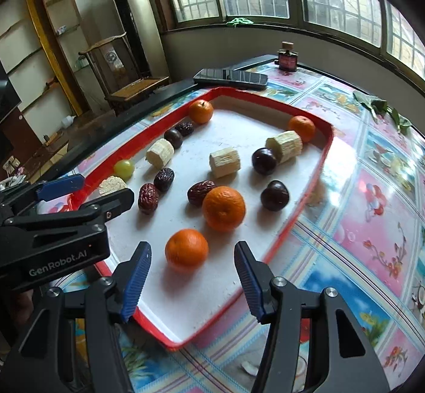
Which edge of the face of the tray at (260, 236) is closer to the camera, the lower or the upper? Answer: lower
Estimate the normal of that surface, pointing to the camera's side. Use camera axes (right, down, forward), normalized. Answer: (-0.09, -0.57, -0.82)
